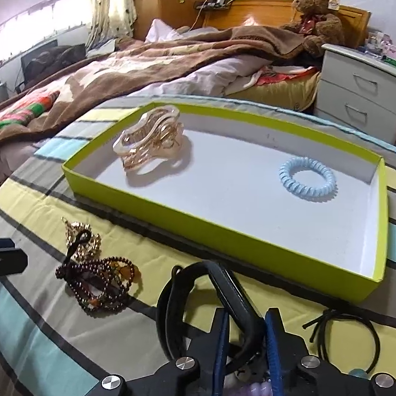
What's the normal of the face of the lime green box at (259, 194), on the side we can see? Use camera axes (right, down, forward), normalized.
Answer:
(-0.10, -0.72, -0.69)
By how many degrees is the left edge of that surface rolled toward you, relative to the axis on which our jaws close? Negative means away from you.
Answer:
3
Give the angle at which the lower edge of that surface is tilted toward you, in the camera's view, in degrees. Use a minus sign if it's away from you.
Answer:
47
